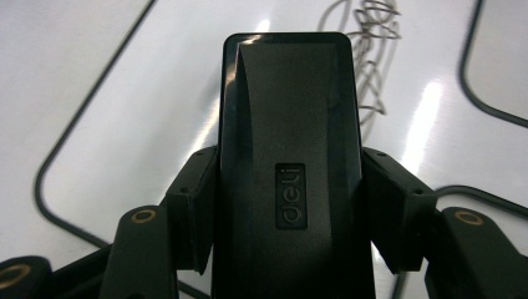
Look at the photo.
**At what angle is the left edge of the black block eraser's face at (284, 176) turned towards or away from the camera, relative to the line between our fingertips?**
1 degree towards

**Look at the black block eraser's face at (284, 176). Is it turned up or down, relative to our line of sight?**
up

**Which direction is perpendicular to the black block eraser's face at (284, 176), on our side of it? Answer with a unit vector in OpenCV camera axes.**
(0.01, -0.28, -0.96)

